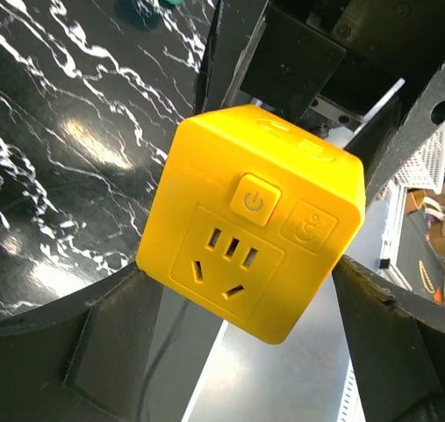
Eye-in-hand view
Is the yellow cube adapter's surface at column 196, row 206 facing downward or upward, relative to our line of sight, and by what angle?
downward by 20°

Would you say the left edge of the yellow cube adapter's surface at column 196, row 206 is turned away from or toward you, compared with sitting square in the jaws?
away from me

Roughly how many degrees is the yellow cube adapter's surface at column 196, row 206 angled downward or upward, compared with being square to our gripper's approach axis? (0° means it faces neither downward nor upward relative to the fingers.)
upward by 29°

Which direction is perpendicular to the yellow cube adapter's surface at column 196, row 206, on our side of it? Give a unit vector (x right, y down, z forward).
[-0.32, 0.32, -0.89]

